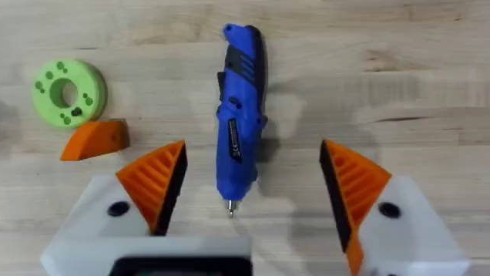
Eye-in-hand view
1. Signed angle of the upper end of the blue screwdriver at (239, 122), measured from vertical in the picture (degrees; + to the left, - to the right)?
-4
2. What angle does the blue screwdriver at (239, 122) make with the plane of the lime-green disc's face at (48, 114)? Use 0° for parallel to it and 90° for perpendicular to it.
3 degrees
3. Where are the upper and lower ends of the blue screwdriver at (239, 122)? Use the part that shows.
(246, 25) and (232, 217)
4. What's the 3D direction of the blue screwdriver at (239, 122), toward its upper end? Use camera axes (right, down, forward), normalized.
x=0.08, y=-1.00, z=-0.03
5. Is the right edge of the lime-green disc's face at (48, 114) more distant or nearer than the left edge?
nearer
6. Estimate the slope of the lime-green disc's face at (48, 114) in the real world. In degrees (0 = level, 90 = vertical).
0 degrees
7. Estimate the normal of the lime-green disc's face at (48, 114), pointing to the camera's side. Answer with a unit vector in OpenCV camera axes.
x=-0.08, y=0.08, z=-0.99
